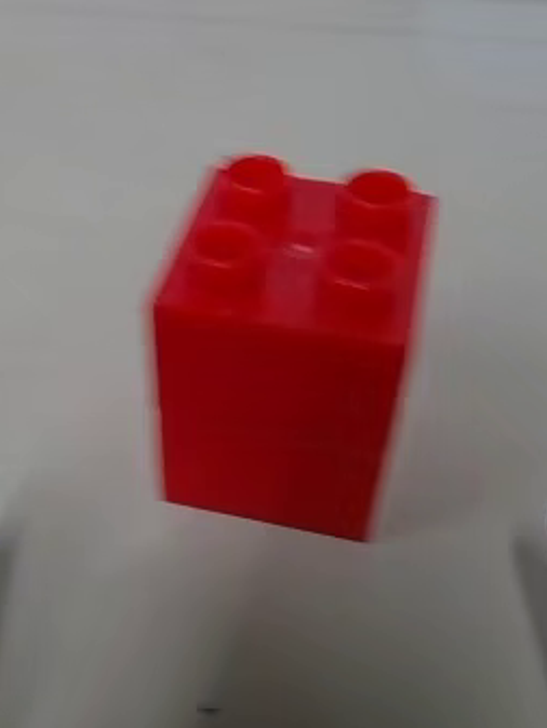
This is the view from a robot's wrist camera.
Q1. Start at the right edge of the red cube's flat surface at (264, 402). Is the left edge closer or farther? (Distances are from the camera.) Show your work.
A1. Normal (right, down, forward): (-0.17, 0.66, -0.74)
Result: farther

